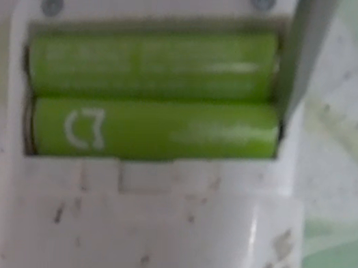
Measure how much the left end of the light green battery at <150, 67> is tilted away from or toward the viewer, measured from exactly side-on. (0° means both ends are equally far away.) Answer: away by 7 deg
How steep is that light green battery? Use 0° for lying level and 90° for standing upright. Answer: 18 deg
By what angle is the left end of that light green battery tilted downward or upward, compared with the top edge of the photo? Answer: 0 deg
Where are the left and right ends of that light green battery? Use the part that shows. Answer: <28, 68> and <276, 66>
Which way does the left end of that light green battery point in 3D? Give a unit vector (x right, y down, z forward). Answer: x=-1.00, y=-0.04, z=0.06
